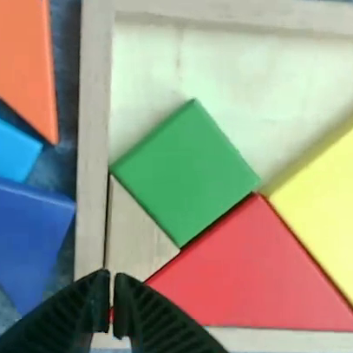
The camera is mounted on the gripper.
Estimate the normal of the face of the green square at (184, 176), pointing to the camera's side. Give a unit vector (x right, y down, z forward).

x=0.16, y=0.15, z=-0.97

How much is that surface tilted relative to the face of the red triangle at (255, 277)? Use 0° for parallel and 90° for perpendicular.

1°.

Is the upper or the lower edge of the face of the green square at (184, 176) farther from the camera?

The lower edge.

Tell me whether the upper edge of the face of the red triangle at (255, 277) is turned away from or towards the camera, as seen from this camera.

Towards the camera.

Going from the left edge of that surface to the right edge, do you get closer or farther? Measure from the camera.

Farther.

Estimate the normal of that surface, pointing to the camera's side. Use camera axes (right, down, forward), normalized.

x=0.17, y=0.17, z=-0.97

